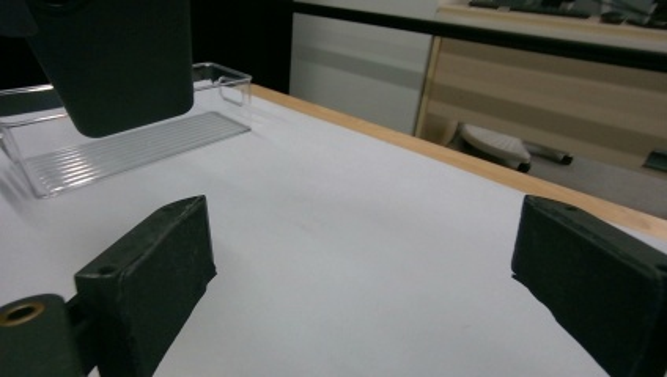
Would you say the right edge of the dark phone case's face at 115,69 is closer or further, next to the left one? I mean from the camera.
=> further
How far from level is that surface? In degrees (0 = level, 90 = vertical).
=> 70°
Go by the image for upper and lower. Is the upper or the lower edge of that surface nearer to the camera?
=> upper
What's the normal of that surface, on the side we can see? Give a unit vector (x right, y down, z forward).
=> (0.63, 0.68, -0.36)
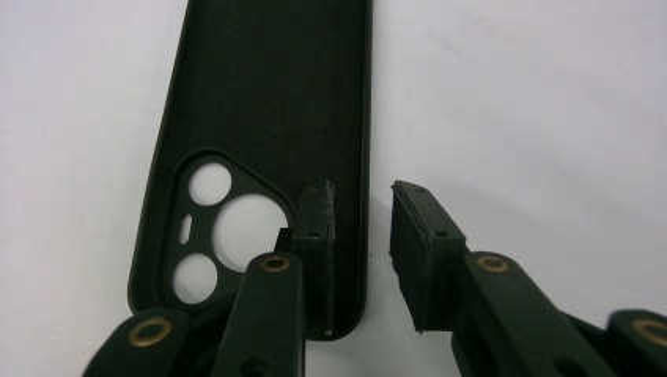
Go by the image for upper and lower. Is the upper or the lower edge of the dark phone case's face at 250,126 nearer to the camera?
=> lower
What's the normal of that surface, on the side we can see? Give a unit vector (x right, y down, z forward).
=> (-0.06, -0.25, -0.97)
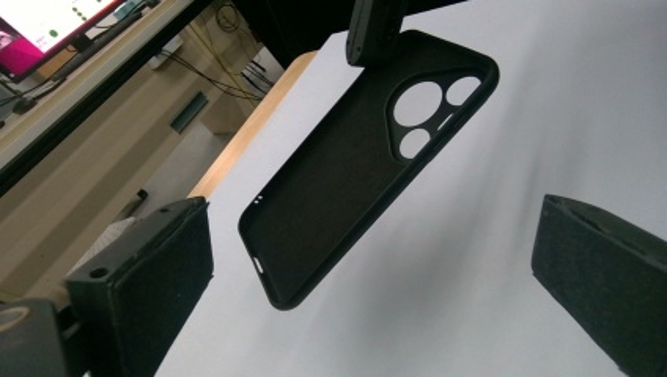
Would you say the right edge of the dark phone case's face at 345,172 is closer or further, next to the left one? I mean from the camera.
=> closer
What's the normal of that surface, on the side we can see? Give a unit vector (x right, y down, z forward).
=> (-0.57, -0.40, -0.72)
